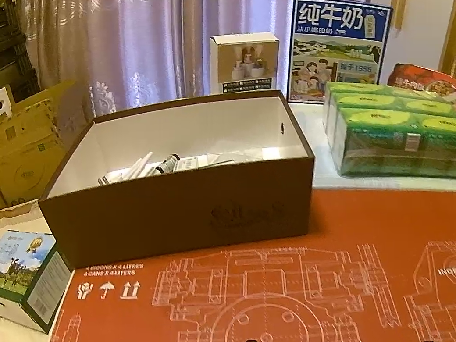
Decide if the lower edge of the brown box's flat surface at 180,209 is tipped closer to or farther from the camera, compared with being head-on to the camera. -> Farther.
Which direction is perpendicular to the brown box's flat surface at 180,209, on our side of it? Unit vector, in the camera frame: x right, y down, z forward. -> [0.04, 0.53, -0.85]
